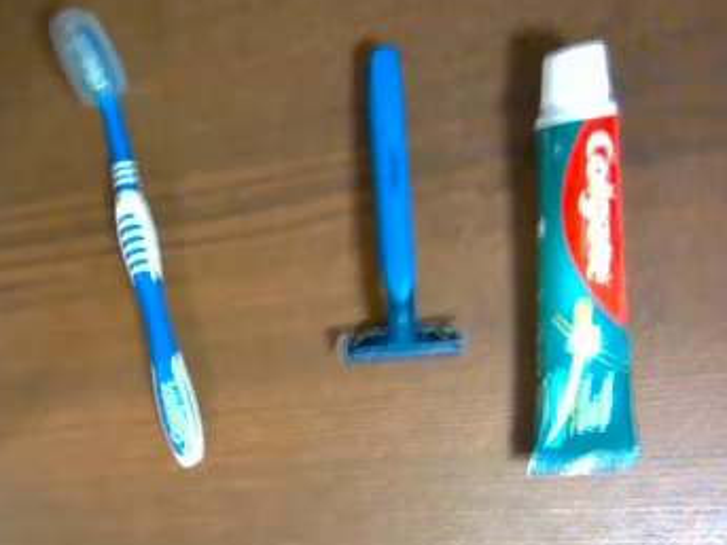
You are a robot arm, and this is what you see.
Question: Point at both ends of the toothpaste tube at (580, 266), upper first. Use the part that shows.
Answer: (572, 46) and (586, 477)

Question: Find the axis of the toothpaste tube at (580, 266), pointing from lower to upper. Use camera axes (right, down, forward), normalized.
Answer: (-0.11, -0.99, -0.11)

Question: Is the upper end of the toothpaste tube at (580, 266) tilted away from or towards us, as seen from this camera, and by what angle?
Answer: 8 degrees towards

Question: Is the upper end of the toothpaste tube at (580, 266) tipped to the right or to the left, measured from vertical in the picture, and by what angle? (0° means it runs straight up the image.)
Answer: 2 degrees left

